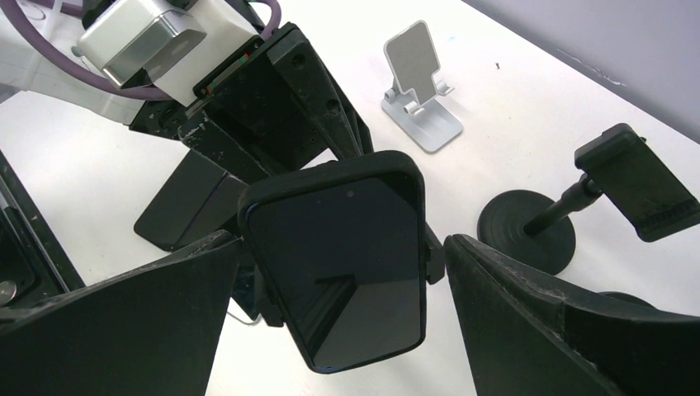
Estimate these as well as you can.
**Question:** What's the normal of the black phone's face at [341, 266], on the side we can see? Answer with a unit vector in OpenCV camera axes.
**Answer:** [0.19, 0.58, -0.79]

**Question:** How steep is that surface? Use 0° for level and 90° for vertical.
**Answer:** 59 deg

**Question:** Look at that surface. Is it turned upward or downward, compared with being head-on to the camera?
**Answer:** downward

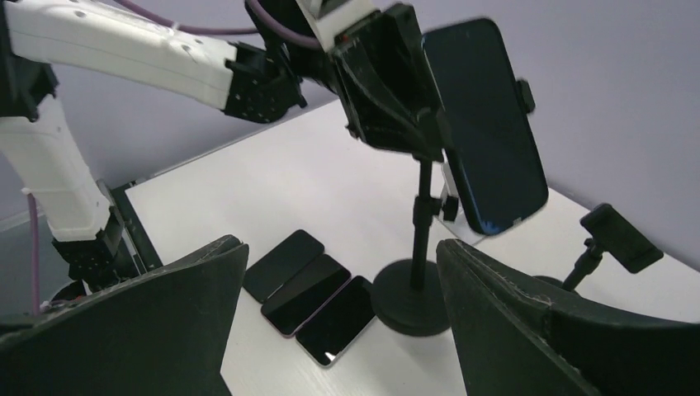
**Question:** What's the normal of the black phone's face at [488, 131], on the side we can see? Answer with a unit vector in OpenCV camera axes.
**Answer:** [0.23, 0.01, -0.97]

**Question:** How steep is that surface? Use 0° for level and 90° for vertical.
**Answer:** 47 deg

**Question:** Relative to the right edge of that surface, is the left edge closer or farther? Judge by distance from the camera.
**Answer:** closer

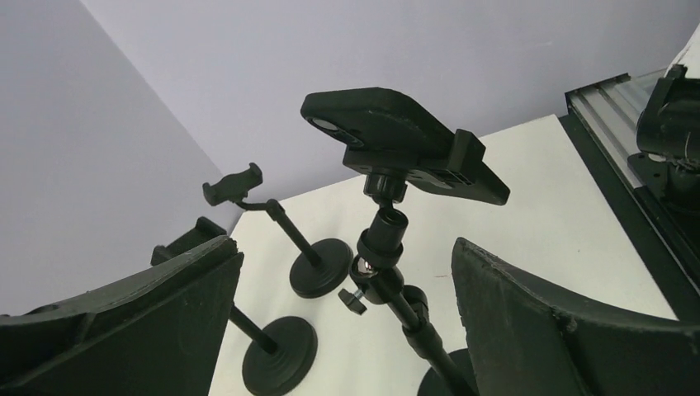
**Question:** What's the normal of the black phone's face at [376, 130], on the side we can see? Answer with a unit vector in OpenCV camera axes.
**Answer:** [-0.32, 0.93, -0.17]

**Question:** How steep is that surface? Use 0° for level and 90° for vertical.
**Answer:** 63 deg

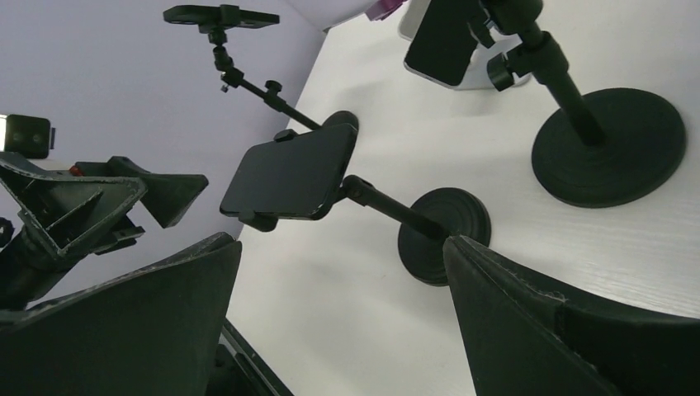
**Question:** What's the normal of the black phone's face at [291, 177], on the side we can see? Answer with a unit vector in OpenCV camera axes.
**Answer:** [-0.64, -0.46, -0.62]

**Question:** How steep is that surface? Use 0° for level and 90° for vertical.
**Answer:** 7 deg

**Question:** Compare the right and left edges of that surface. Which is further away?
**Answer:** the left edge

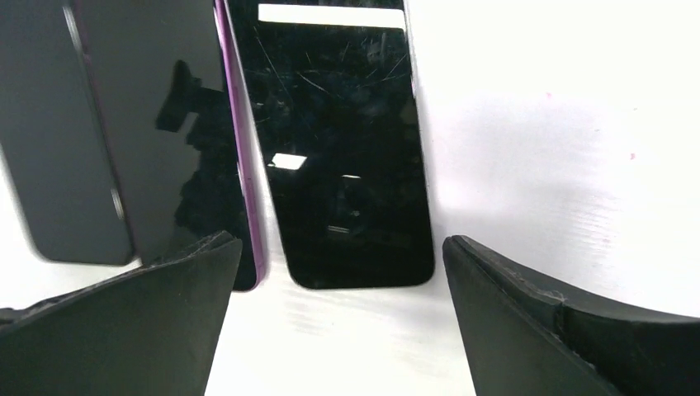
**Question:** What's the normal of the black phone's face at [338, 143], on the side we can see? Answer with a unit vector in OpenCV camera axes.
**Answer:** [-0.19, 0.29, -0.94]

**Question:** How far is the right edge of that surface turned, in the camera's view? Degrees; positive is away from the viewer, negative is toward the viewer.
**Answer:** -13

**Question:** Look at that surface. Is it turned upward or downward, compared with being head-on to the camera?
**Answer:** downward

